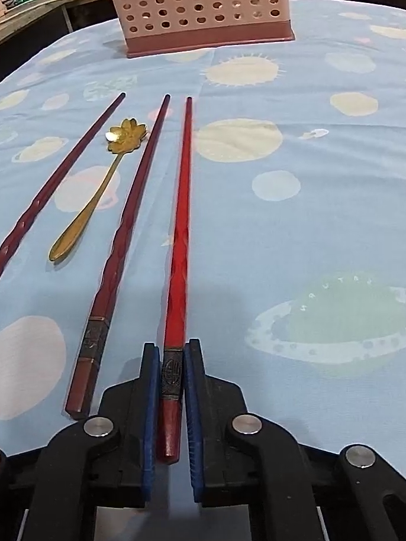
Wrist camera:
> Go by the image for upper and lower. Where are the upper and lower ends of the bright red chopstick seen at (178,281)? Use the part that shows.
(189,97) and (166,463)
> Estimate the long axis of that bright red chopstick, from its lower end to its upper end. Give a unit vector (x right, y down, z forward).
[0.01, -0.77, 0.63]
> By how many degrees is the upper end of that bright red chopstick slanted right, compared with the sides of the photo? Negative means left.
4
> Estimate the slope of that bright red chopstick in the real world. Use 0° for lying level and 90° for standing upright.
1°
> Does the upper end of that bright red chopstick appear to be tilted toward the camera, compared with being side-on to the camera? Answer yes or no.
no
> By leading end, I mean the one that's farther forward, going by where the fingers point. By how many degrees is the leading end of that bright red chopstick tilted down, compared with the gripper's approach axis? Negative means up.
-35
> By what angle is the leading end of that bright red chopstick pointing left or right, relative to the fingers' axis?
right by 4°
